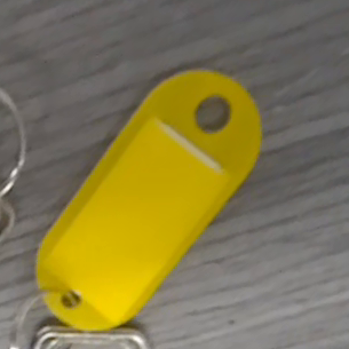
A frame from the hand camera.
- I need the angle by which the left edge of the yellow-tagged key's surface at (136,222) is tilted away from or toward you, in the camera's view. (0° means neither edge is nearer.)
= Toward me by 2 degrees.
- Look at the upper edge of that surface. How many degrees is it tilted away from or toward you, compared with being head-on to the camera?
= Toward me by 5 degrees.
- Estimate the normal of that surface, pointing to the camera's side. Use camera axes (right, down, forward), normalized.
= x=0.08, y=0.03, z=-1.00
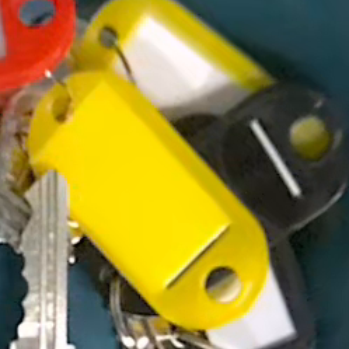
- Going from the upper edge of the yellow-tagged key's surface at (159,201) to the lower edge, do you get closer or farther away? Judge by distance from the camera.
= Farther away.
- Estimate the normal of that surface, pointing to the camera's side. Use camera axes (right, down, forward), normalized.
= x=0.09, y=0.12, z=-0.99
